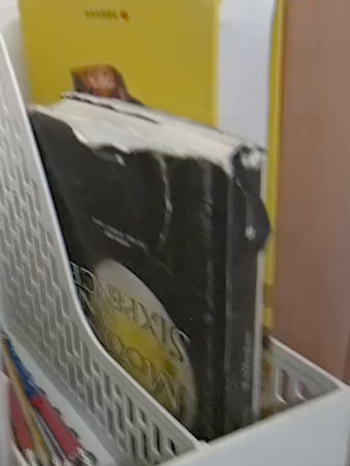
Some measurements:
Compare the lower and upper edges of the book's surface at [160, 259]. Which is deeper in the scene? lower
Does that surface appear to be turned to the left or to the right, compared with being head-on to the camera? left
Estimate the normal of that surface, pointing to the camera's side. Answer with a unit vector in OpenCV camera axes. (-0.68, 0.36, -0.65)
